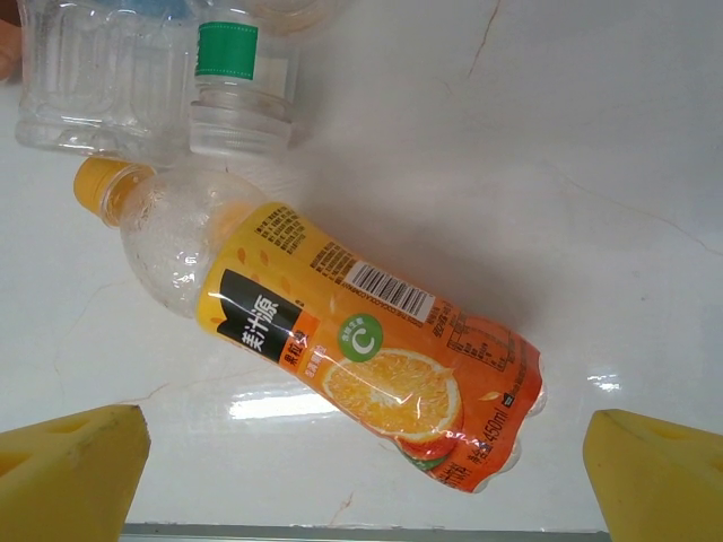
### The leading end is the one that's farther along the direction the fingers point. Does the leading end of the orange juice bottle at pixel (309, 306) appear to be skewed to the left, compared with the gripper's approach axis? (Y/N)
Y

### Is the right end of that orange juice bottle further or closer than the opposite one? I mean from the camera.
Closer.

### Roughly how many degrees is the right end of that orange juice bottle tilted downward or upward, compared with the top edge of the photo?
32 deg down.

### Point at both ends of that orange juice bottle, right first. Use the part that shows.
(524, 439) and (82, 165)

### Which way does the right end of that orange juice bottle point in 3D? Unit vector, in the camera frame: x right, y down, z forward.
(0.85, 0.50, -0.14)

